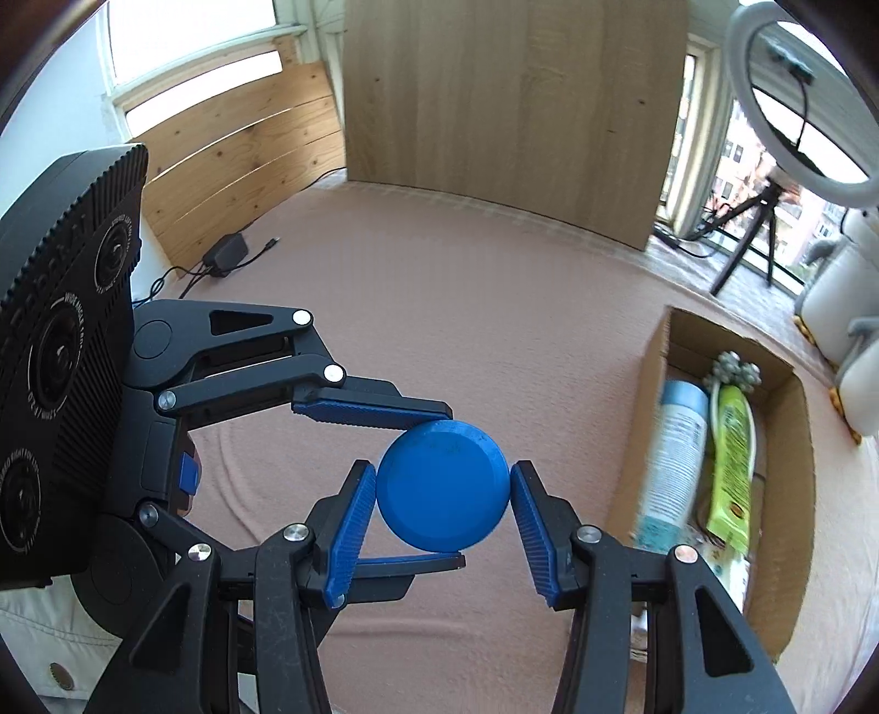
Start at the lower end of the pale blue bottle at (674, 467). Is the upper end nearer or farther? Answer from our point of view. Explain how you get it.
Ends: upper (687, 381); lower (651, 551)
Axis, lower to upper (right, down, forward): x=0.53, y=-0.67, z=0.52
Result: Farther
